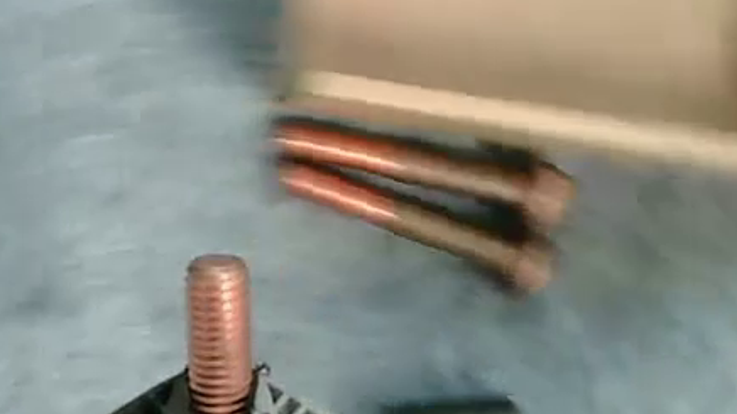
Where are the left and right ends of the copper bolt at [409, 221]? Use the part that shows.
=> [277, 171] and [552, 274]
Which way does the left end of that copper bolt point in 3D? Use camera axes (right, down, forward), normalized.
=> [-0.92, -0.36, -0.15]
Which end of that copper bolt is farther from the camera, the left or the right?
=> The right end.
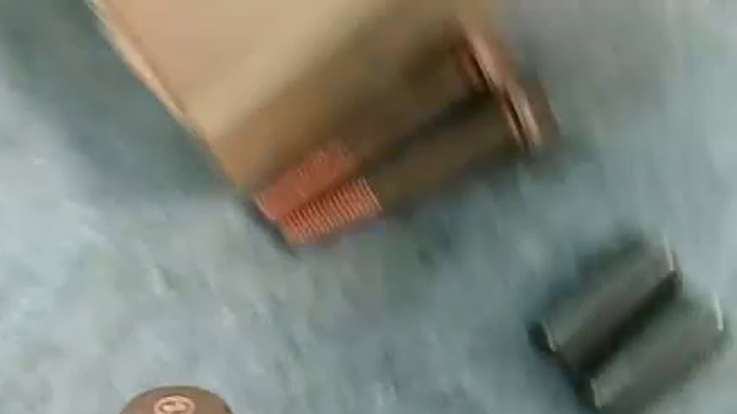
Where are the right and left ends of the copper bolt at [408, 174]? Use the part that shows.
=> [547, 101] and [285, 239]
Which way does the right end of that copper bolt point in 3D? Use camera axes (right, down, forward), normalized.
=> [0.90, -0.44, -0.02]
